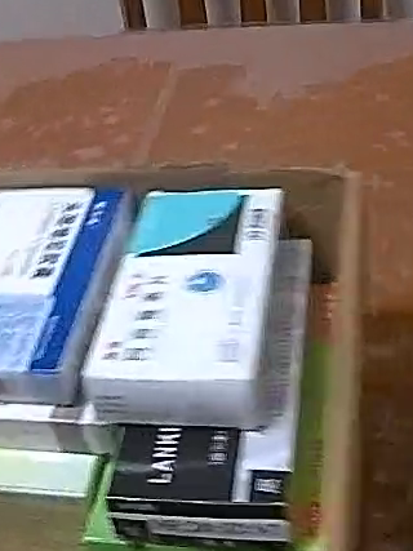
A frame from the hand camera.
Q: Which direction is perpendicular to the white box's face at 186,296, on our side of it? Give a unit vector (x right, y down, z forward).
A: x=-0.14, y=-0.77, z=-0.62
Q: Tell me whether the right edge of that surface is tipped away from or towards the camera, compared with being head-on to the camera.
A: Towards the camera.
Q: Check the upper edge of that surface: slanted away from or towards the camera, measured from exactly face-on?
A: Away from the camera.
